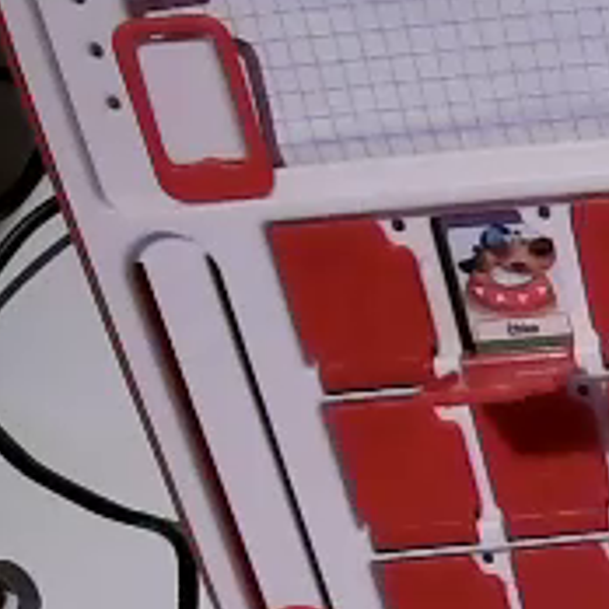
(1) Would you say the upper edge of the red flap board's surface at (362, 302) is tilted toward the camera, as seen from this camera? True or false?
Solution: true
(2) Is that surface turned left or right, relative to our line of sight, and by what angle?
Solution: 19 degrees left
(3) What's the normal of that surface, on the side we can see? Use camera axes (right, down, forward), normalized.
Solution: (-0.34, 0.21, -0.91)
